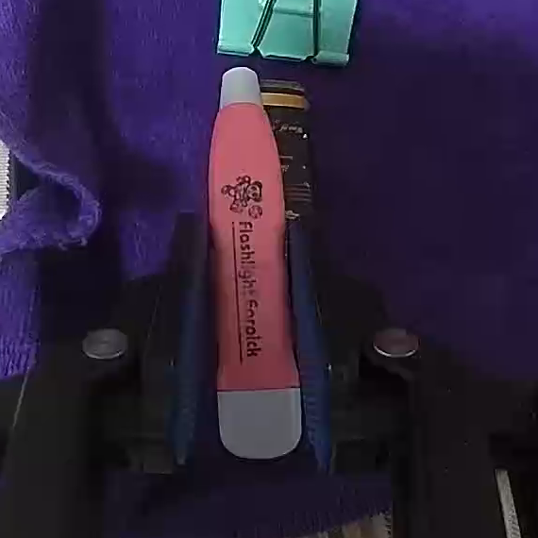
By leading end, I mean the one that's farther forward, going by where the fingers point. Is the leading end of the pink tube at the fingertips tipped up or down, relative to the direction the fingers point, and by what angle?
45 degrees up
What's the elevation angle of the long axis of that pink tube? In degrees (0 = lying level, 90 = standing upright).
0 degrees
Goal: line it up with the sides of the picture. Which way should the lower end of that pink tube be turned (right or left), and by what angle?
turn it 3 degrees left
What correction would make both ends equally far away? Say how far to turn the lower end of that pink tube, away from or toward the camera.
turn it 13 degrees away from the camera
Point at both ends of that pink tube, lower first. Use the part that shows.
(261, 458) and (238, 68)
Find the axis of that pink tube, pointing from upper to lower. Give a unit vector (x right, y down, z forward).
[0.07, 0.98, -0.20]
